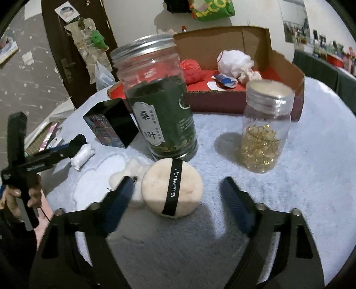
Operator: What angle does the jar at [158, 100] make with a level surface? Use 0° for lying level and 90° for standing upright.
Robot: 83 deg.
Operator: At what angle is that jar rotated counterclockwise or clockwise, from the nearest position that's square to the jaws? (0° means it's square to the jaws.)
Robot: Counterclockwise by 13 deg.
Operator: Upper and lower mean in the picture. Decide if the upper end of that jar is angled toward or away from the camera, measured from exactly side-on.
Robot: Toward.
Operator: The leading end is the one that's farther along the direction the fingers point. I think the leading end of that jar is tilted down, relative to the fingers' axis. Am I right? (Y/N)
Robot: Y
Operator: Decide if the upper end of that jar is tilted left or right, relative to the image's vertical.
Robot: Left.
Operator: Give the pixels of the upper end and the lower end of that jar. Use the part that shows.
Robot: [142, 37] and [176, 164]
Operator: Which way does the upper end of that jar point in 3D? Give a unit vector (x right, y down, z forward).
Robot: [-0.19, -0.77, -0.60]
